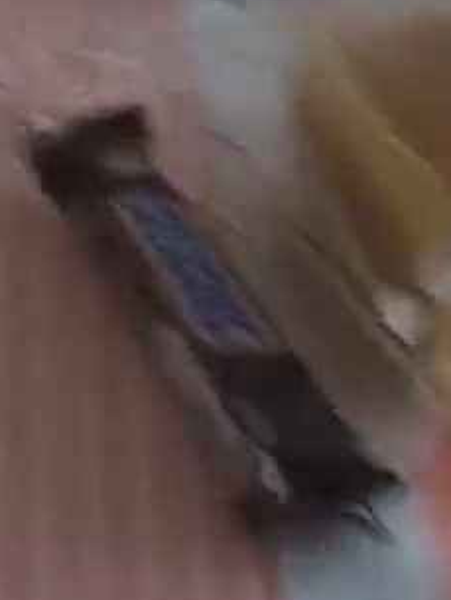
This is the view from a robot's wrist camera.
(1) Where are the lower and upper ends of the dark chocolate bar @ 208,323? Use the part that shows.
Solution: 341,539 and 66,112
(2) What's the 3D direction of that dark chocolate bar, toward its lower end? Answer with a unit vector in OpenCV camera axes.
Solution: [0.45, 0.66, -0.60]
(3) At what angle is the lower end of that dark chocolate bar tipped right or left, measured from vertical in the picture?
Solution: right by 33 degrees
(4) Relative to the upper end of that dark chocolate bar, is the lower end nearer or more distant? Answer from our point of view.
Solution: nearer
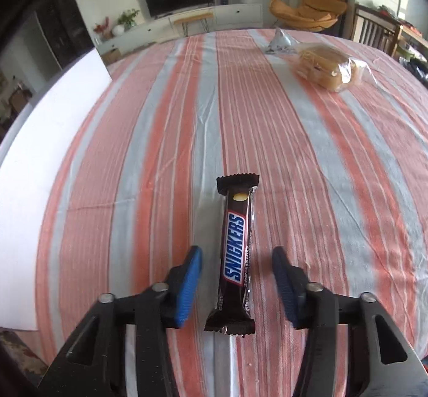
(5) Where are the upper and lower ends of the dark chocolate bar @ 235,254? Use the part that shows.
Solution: 238,173 and 232,334
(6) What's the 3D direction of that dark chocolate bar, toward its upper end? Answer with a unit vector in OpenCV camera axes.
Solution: [0.08, -0.91, 0.41]
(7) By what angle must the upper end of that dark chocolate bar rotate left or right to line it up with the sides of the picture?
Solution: turn it left by 2 degrees
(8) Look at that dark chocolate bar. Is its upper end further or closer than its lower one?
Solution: further
